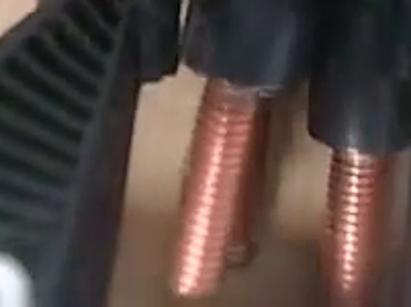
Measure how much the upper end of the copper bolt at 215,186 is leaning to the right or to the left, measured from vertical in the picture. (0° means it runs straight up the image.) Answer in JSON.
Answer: {"direction": "right", "degrees": 11}
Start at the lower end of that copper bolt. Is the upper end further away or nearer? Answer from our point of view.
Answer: nearer
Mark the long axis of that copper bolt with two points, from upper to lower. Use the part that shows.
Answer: 235,82 and 193,298
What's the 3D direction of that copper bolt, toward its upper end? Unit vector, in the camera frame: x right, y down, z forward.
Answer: x=0.19, y=-0.95, z=-0.24
